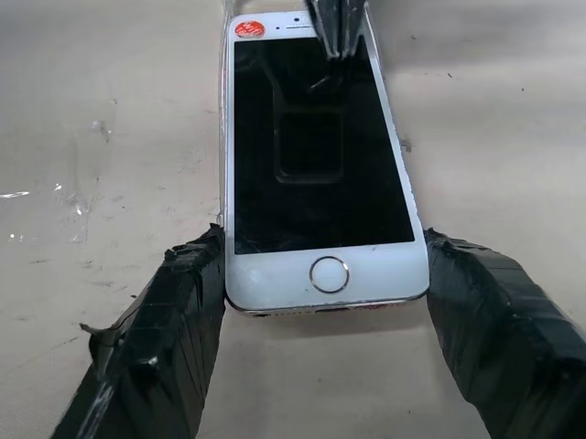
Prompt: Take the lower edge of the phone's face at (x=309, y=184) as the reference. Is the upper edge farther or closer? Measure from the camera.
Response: farther

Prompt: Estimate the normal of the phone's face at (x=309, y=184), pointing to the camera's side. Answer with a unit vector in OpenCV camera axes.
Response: (-0.03, -0.42, -0.91)

